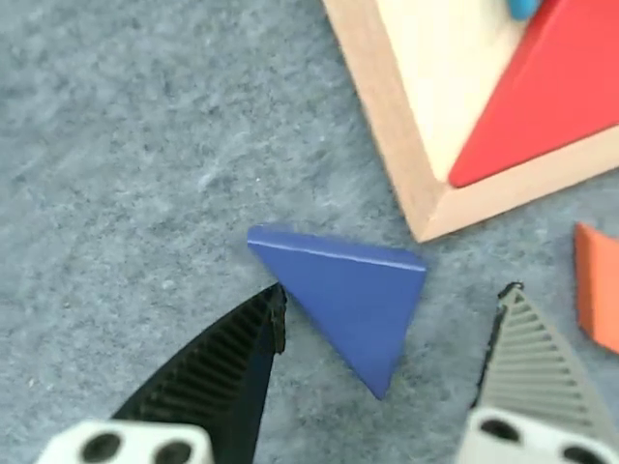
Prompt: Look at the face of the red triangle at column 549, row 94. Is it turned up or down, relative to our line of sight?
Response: Down

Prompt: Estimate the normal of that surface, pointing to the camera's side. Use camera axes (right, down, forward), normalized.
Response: (-0.01, 0.42, -0.91)

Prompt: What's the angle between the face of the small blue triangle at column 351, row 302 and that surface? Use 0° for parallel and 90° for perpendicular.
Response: 6 degrees

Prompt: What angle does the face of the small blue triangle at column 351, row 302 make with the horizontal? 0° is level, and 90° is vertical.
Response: 5 degrees

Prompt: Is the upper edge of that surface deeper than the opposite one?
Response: No

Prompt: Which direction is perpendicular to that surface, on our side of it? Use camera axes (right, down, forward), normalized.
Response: (-0.11, 0.42, -0.90)

